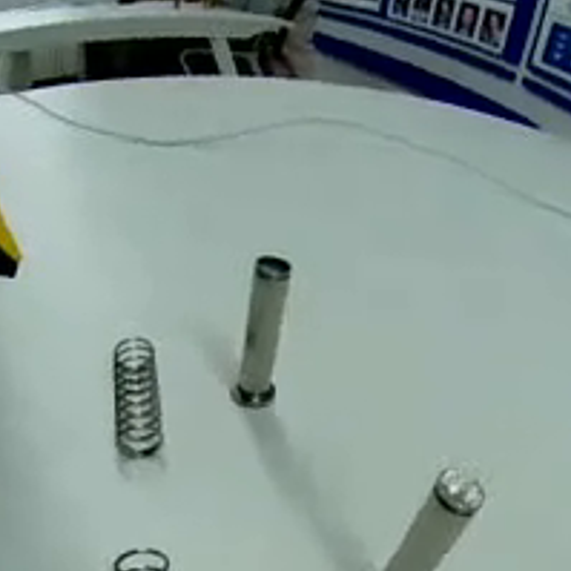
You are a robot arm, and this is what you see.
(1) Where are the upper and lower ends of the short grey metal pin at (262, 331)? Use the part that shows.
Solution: (275, 256) and (250, 407)
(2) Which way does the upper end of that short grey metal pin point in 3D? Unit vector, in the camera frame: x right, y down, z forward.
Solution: (0.16, -0.84, -0.52)
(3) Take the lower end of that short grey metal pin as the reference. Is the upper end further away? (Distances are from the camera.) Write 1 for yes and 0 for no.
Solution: 0
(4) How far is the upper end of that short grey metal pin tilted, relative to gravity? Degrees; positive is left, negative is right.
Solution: 0
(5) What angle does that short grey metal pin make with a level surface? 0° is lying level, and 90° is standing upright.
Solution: 89°.
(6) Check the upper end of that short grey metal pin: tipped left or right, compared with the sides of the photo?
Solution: Right.
